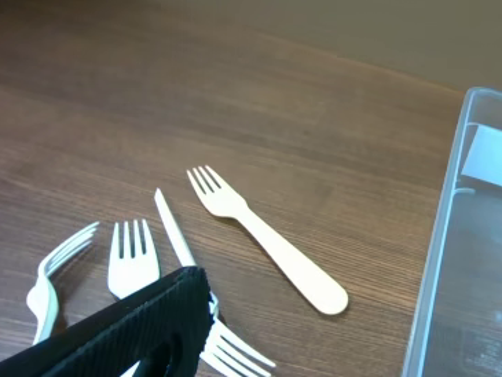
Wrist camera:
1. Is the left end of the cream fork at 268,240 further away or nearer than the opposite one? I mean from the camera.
further away
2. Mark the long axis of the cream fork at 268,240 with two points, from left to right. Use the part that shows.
191,168 and 344,309
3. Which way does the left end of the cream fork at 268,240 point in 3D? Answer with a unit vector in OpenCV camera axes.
(-0.58, -0.53, 0.62)
